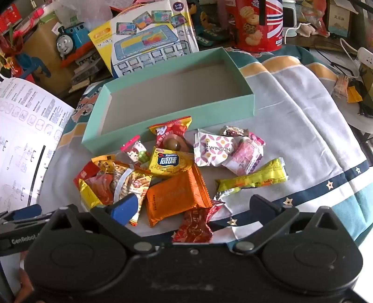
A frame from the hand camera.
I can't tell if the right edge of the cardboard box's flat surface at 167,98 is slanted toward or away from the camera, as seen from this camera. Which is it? toward
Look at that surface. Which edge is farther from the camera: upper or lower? upper
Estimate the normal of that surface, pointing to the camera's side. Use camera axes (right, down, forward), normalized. (-0.25, -0.52, -0.82)
